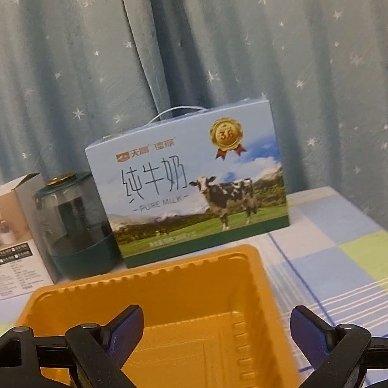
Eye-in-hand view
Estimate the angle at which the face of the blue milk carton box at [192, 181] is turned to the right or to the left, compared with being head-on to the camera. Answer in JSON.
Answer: {"direction": "right", "degrees": 3}
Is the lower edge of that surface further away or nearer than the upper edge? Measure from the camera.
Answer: further away
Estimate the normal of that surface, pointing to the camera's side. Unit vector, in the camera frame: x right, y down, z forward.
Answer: (0.05, 0.26, -0.96)
